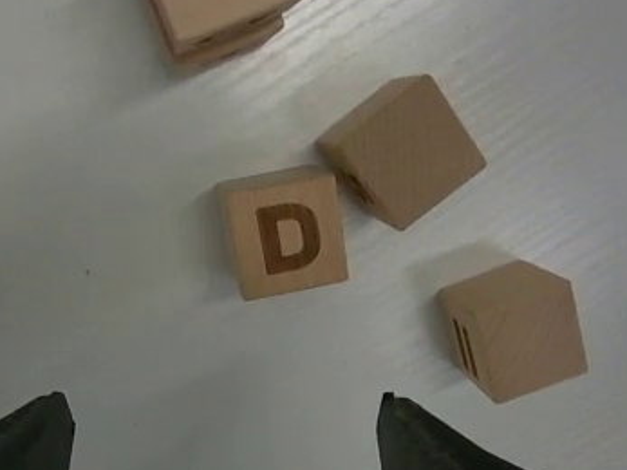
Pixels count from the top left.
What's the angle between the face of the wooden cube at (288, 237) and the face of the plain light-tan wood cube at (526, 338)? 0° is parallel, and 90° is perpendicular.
2°
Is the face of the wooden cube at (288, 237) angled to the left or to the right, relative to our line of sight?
To the right
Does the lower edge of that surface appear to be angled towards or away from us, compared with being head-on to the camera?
Away from us
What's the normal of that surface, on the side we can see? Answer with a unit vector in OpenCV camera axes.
(0.18, 0.17, -0.97)
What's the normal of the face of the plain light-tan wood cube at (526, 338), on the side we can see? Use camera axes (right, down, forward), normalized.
(0.15, 0.16, -0.98)
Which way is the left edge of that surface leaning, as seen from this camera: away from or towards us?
Towards us
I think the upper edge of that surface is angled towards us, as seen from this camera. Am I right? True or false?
True
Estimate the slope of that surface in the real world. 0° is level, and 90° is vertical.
2°
